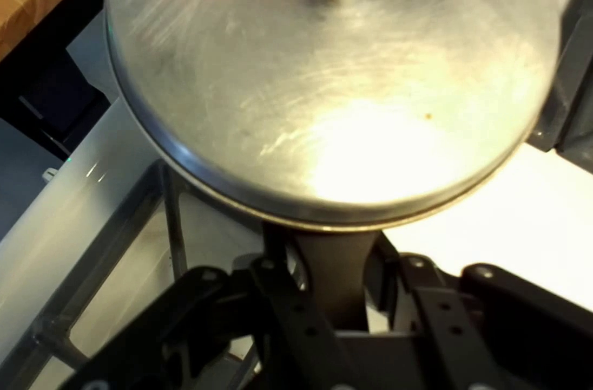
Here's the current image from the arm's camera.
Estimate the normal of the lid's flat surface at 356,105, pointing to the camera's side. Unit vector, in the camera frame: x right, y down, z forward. [0.16, -0.12, -0.98]
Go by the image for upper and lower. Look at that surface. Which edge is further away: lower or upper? The upper edge
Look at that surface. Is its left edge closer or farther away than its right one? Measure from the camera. Closer
